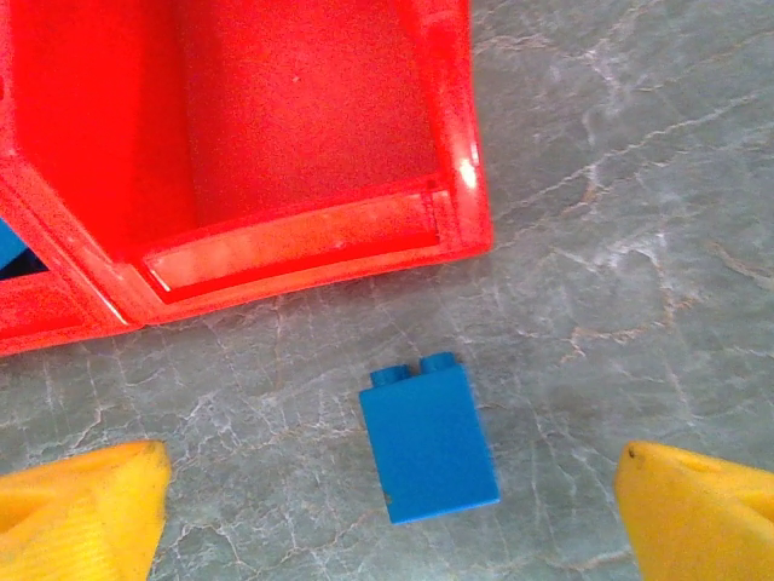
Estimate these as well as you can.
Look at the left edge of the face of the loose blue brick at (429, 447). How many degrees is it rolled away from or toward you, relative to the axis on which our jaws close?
10 deg away
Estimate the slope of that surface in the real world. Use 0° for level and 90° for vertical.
2 deg
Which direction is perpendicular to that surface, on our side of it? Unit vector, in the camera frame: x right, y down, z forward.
x=-0.18, y=-0.15, z=-0.97
